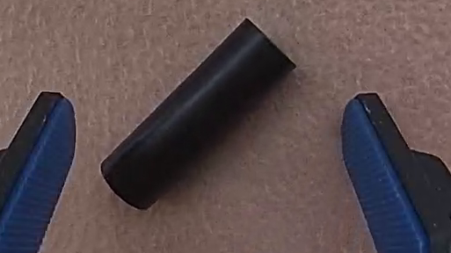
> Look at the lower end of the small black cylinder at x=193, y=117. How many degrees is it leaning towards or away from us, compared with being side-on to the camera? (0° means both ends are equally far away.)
13 deg away from us.
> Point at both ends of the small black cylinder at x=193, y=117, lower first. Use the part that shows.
x=117, y=194 and x=268, y=38
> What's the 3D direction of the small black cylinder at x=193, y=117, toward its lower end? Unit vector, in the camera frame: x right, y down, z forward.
(-0.68, 0.71, 0.18)
